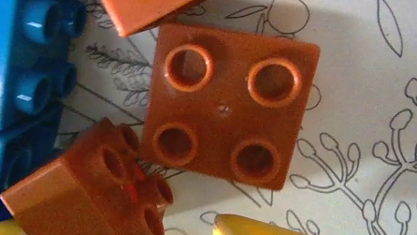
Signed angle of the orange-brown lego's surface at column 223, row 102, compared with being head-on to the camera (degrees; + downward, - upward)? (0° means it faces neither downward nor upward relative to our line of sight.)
14
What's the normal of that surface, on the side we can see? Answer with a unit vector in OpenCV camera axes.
x=-0.02, y=0.28, z=-0.96
